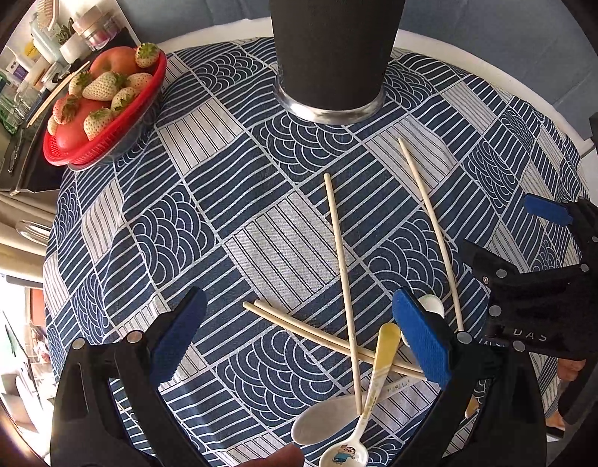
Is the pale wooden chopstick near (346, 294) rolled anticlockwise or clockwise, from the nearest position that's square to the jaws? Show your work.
Ends: upper (326, 172); lower (359, 414)
Axis, lower to upper (right, down, forward): x=-0.12, y=-0.96, z=0.26
Fingers: x=-0.02, y=-0.30, z=0.95
Result: anticlockwise
